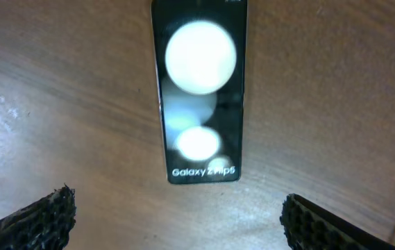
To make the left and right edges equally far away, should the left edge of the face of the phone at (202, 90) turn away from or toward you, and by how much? Turn it away from me by 4°
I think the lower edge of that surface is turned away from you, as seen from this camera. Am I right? Yes
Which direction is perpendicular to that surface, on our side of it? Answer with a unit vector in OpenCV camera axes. (0.05, 0.34, -0.94)
